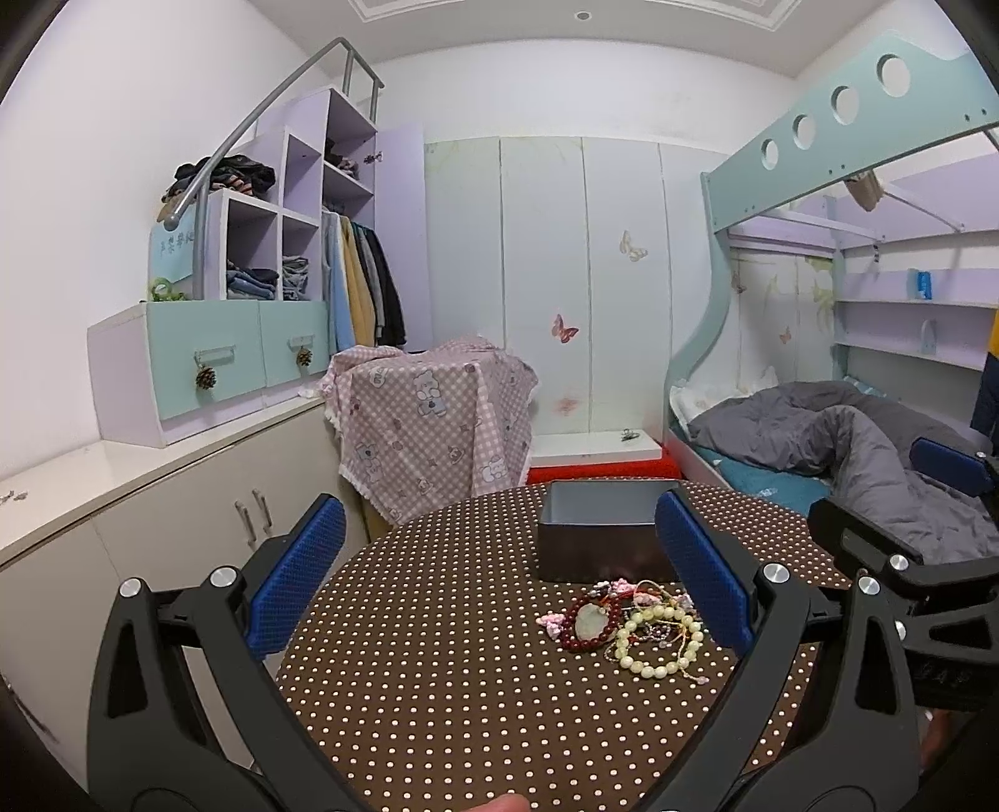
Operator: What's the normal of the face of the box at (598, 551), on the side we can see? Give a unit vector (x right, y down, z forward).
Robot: (-0.24, 0.24, -0.94)
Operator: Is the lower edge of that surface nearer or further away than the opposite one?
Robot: further away
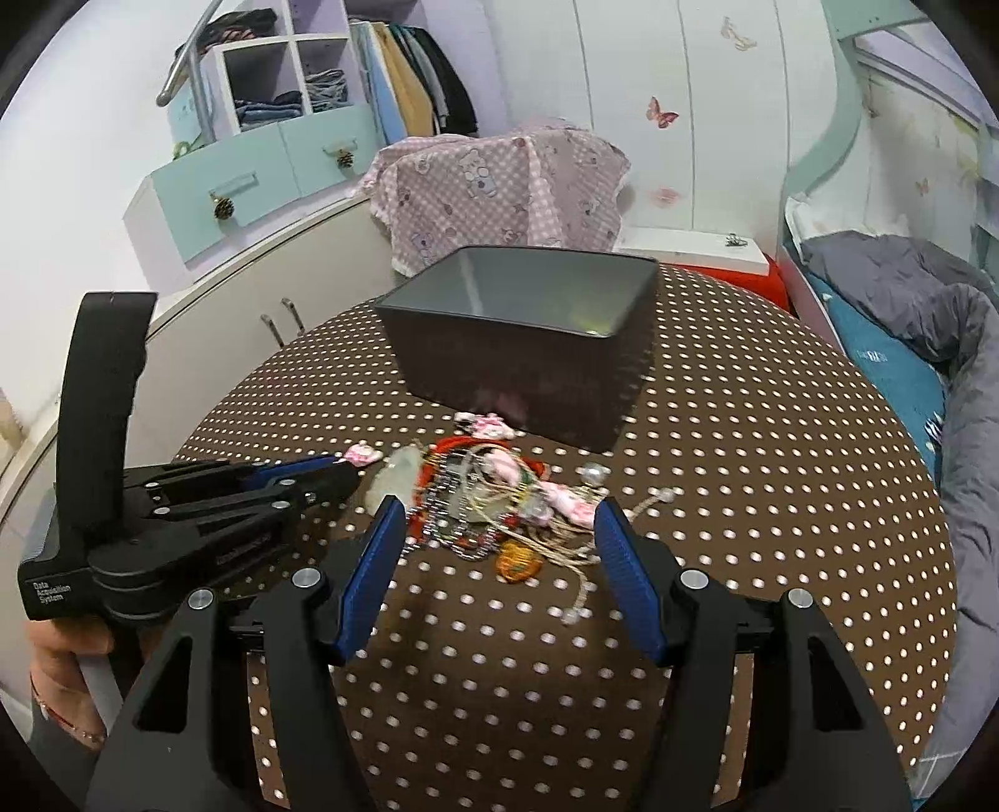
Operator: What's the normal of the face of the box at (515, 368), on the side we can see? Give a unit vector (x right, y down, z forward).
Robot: (-0.51, 0.63, -0.59)
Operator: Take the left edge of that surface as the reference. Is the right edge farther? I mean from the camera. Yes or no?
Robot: no
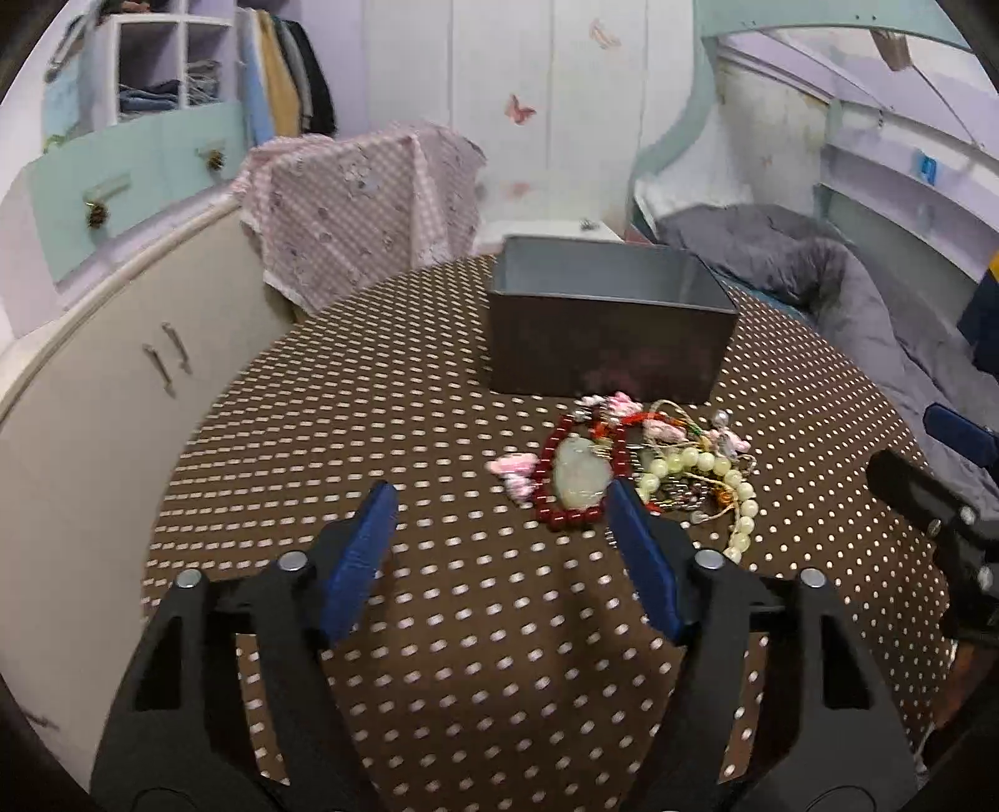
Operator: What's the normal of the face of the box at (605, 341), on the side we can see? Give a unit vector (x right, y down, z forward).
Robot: (-0.11, 0.68, -0.72)
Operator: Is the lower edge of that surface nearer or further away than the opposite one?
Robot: further away
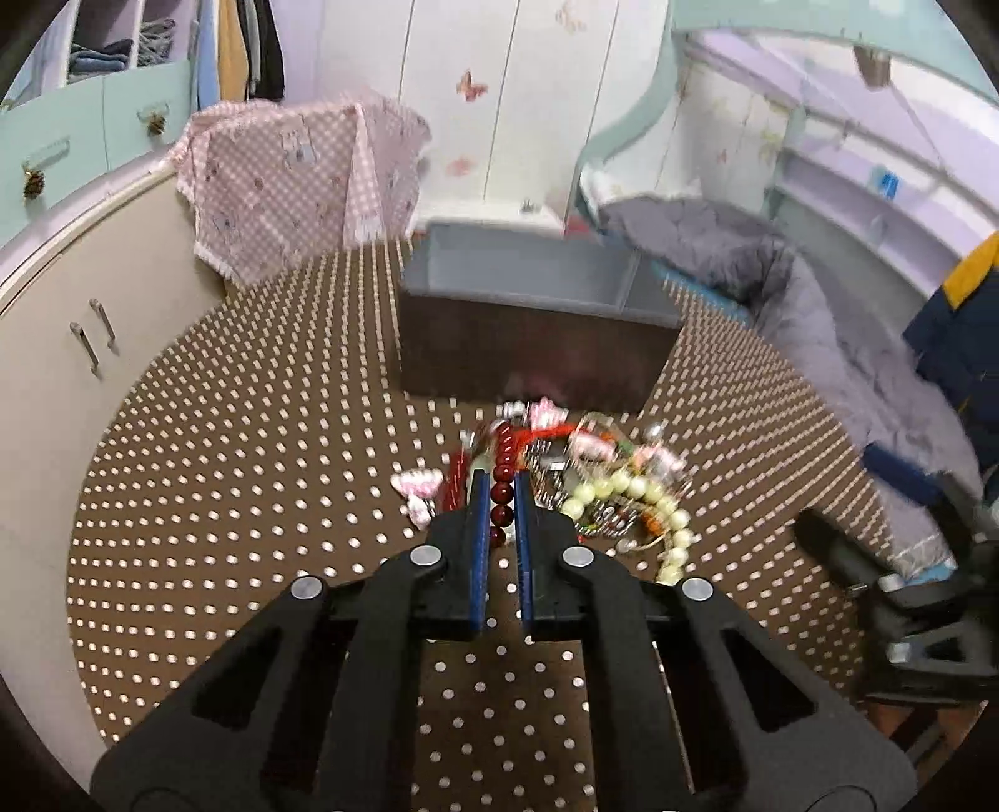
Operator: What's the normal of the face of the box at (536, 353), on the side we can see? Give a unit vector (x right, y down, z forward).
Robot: (0.00, 0.72, -0.69)
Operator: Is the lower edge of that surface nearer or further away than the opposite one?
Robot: further away
